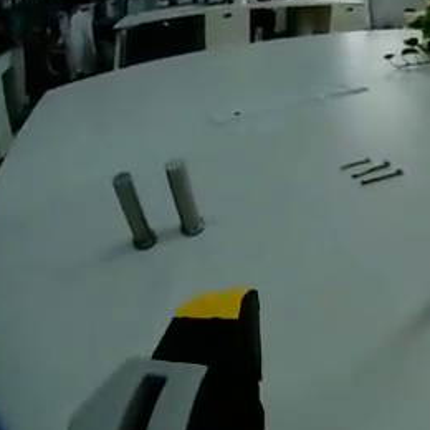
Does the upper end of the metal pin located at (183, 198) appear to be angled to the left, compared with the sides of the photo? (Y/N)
Y
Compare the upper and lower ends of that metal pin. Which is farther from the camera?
lower
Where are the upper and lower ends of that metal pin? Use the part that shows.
(173, 160) and (195, 235)
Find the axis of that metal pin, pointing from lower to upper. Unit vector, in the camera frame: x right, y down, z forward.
[-0.22, -0.79, -0.57]
